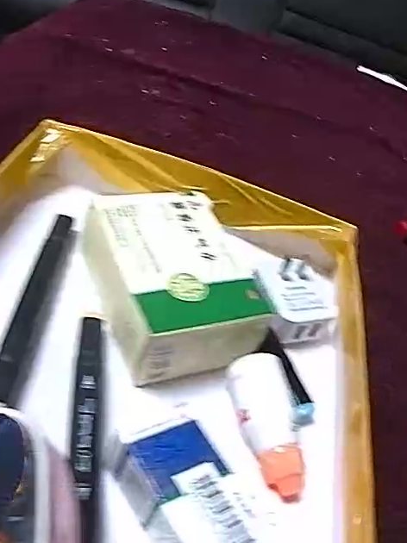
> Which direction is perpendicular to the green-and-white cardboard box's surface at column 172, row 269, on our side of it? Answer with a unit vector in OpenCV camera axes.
x=0.27, y=-0.70, z=-0.66
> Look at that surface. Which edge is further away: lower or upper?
the upper edge
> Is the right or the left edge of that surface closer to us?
the left edge
